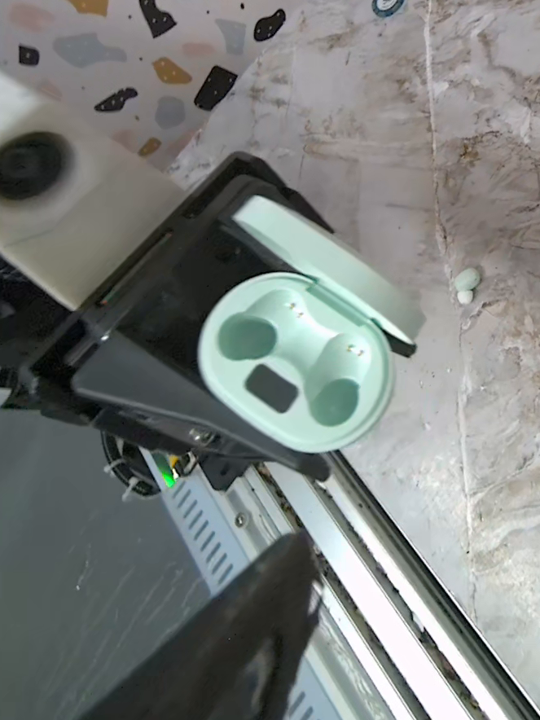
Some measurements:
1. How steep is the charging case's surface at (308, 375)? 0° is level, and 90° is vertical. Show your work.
Normal (right, down, forward): [-0.32, -0.25, -0.91]
Up: [-0.70, -0.20, -0.68]
Result: 26°
